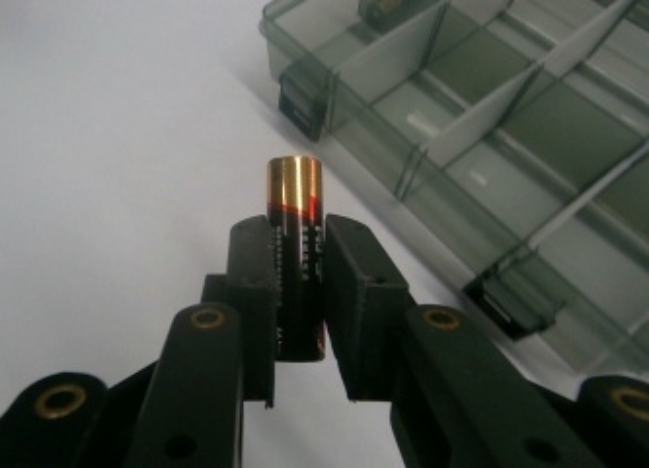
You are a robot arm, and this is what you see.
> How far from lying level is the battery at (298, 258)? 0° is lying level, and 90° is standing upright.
13°
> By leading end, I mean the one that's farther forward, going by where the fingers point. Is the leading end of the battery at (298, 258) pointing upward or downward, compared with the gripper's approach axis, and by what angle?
up by 63°
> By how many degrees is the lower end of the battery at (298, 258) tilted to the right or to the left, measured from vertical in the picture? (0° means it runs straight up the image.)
right by 4°
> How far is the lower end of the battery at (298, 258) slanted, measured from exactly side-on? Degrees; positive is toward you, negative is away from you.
6
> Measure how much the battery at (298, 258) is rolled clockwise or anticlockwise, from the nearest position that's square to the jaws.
anticlockwise by 4°
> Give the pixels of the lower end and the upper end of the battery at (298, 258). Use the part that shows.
(305, 361) and (291, 157)
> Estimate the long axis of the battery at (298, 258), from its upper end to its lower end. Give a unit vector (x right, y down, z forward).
[0.08, 0.99, -0.15]
